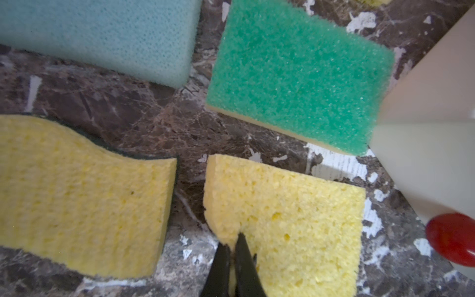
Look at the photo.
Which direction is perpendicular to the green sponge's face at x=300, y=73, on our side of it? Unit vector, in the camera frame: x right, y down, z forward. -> x=0.16, y=0.09, z=-0.98
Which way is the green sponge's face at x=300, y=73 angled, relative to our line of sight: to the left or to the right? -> Right.
